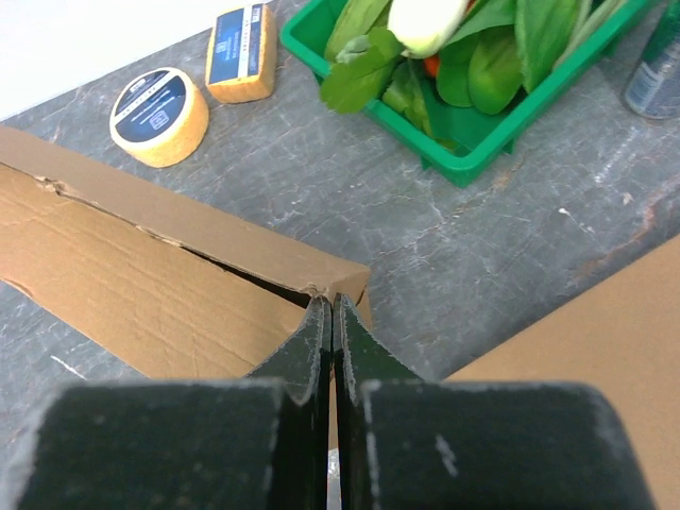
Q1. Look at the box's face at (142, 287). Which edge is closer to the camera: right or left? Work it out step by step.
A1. Normal (right, down, forward): (-0.19, -0.20, -0.96)
Result: the right edge

